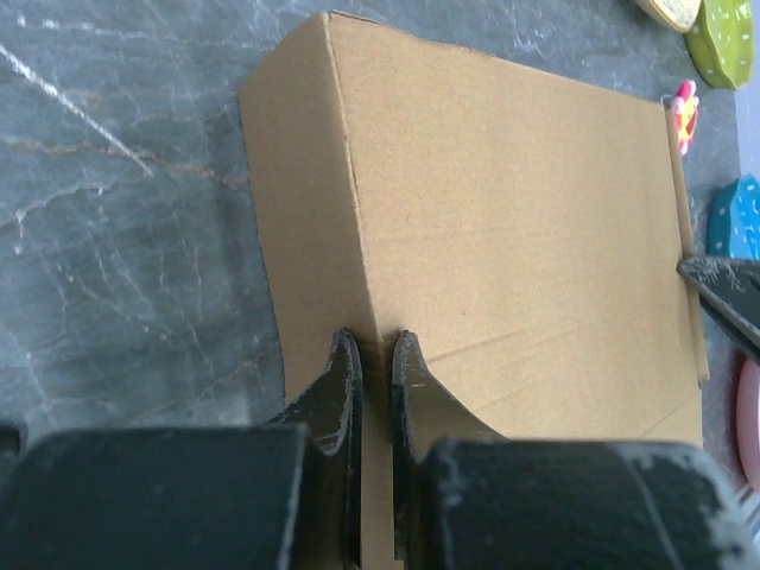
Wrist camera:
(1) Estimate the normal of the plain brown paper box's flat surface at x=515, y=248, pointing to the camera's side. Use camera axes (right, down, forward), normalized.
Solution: [0.62, -0.06, -0.78]
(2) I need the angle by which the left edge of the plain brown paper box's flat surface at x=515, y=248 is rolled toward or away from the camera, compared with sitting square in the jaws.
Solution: toward by 39°
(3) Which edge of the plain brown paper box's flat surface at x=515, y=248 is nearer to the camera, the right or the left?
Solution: left
